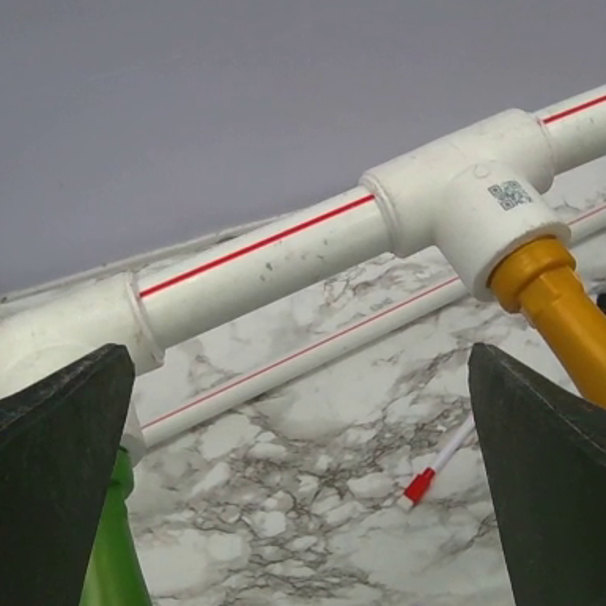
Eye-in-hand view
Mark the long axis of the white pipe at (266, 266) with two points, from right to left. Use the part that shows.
(379, 212) and (149, 322)
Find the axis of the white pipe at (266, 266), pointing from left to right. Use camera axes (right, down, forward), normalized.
(0.89, -0.44, 0.12)
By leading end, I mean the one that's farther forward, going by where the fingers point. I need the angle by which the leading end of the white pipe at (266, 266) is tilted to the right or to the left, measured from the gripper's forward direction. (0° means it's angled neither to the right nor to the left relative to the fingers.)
to the right by 63°
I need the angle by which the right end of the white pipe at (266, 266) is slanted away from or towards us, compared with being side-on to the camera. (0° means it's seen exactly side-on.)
away from us by 6°
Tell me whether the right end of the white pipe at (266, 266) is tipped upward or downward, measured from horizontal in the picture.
upward
